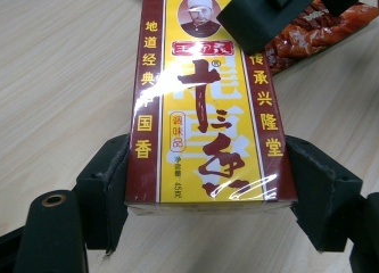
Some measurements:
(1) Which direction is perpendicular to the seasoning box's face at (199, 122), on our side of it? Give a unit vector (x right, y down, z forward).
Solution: (0.03, -0.44, -0.90)
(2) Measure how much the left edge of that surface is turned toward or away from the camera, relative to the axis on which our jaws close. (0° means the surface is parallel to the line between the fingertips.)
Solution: 1° toward
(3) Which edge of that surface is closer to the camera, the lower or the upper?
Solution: Lower
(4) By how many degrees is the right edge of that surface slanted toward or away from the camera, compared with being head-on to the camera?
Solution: 4° away
